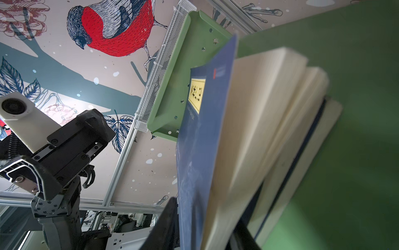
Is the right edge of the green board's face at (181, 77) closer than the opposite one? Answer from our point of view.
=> no
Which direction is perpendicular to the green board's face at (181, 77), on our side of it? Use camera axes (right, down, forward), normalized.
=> (0.37, 0.38, -0.84)
